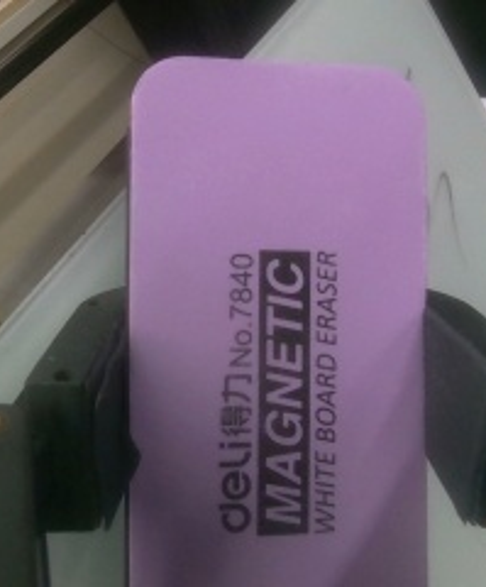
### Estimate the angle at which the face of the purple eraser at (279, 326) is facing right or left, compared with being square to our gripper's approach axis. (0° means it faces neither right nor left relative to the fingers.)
5° right

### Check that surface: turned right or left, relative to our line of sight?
Right

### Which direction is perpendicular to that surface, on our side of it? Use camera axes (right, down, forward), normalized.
x=0.13, y=-0.04, z=-0.99

